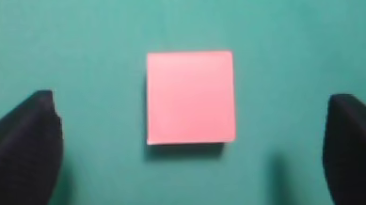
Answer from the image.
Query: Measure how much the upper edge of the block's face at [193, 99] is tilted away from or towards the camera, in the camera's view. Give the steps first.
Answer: Normal (right, down, forward): (-0.01, 0.09, -1.00)
Result: Towards by 5 degrees.
